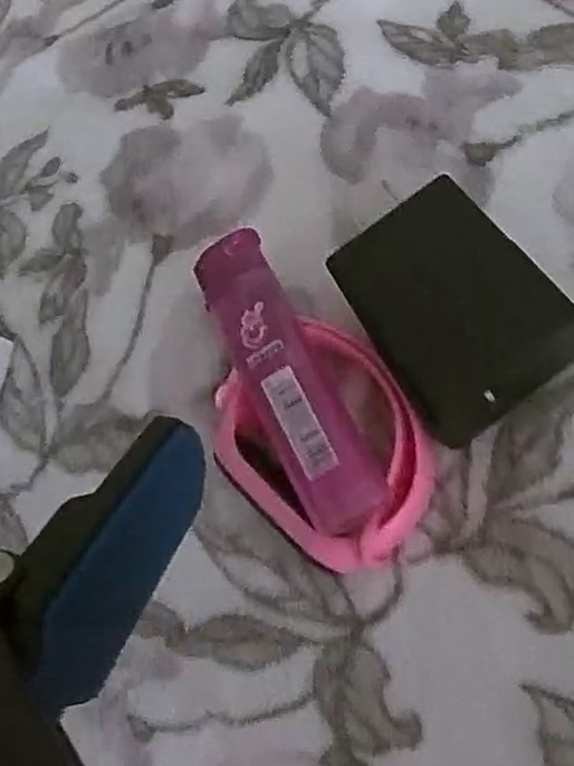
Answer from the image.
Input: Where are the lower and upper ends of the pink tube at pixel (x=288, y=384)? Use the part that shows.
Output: (x=367, y=524) and (x=216, y=239)
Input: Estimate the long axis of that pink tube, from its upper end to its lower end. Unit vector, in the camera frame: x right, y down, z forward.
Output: [0.42, 0.81, -0.40]
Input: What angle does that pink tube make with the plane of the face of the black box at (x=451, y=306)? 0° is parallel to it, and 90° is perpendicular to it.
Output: 2°
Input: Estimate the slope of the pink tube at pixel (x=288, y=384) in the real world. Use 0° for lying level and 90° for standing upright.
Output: 2°
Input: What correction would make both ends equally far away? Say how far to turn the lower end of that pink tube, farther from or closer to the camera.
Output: turn it farther from the camera by 25°
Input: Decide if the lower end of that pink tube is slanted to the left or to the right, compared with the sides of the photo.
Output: right
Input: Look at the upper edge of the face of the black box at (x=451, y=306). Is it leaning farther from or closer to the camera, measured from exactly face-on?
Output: farther
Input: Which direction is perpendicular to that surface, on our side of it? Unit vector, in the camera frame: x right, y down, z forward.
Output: [-0.42, -0.25, -0.87]
